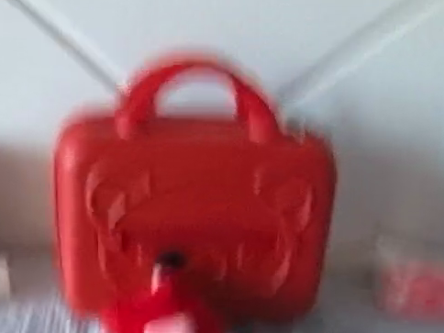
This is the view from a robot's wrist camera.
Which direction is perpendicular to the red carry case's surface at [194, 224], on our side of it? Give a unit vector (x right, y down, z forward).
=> (0.12, 0.26, -0.96)
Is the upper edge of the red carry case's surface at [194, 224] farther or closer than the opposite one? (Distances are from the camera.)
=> Closer.
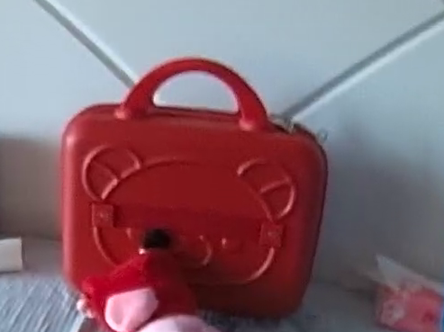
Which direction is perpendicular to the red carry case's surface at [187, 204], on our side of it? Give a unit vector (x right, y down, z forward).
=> (-0.03, 0.18, -0.98)
